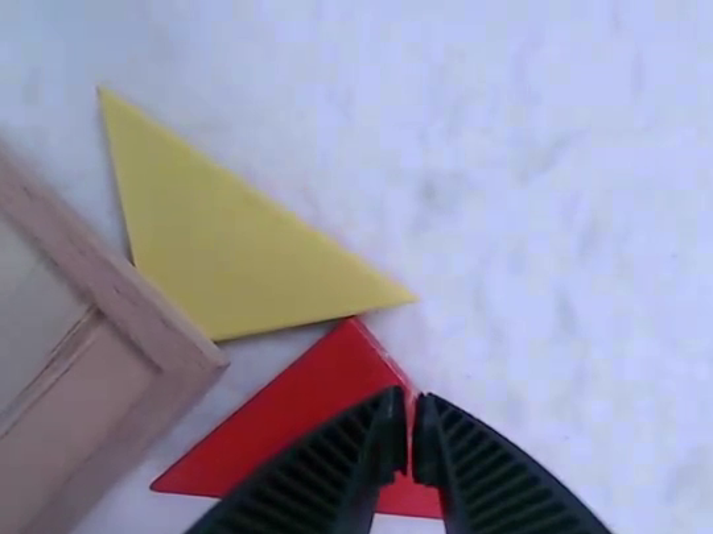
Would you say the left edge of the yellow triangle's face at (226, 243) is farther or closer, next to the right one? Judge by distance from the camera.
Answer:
Farther.
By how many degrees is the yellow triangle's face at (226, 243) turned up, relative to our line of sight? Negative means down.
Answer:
5
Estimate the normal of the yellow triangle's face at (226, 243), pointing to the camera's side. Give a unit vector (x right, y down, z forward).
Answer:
x=-0.18, y=-0.06, z=-0.98
